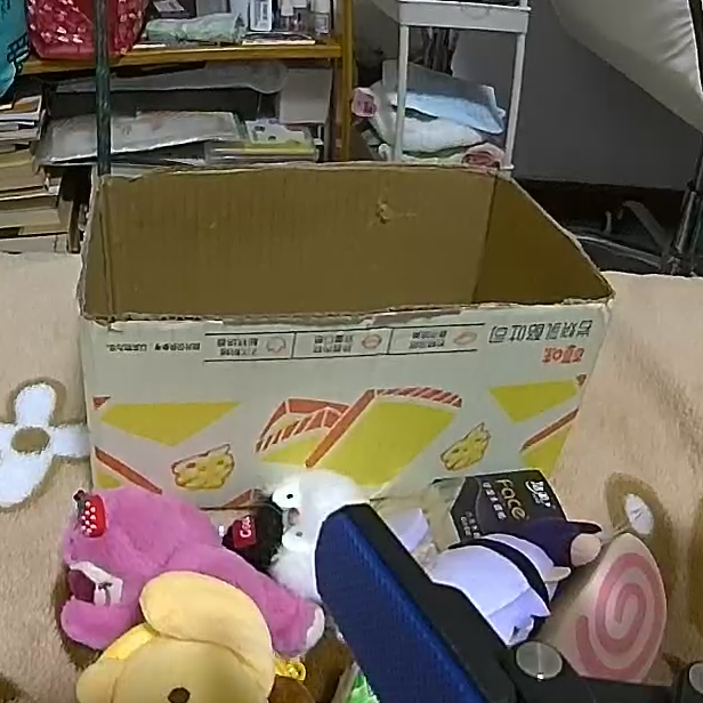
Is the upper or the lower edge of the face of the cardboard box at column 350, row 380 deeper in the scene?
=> the lower edge
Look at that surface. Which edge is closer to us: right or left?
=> the left edge
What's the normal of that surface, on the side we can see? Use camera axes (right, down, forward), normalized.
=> (0.24, 0.62, -0.75)
